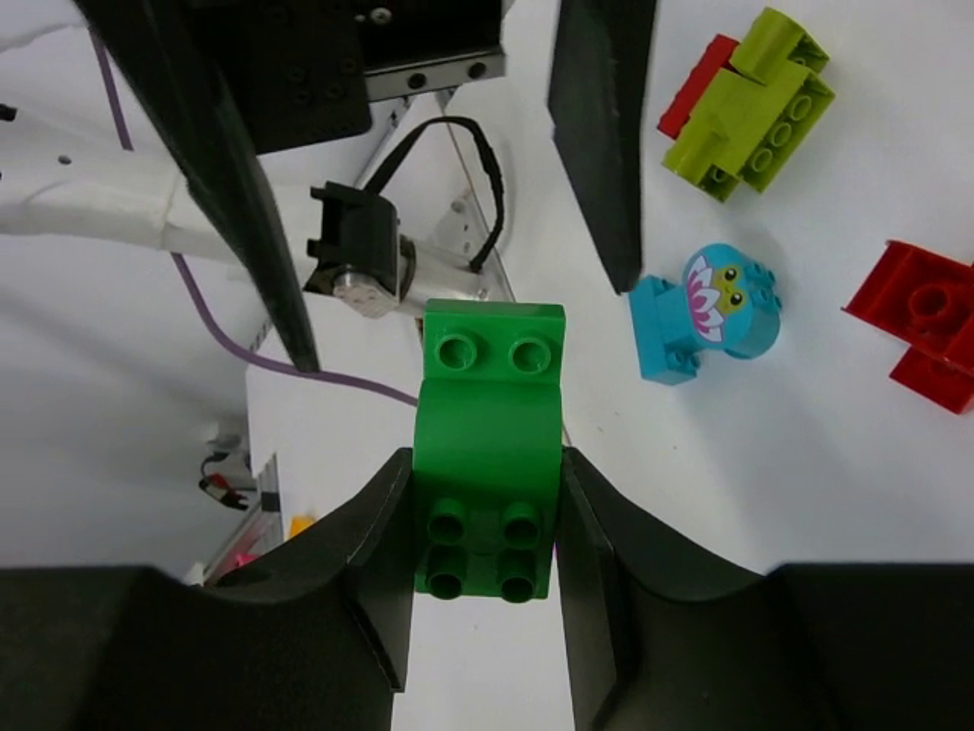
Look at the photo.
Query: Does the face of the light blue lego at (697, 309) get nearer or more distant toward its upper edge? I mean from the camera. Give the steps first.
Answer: Normal (right, down, forward): [-0.78, -0.15, -0.60]
Result: More distant.
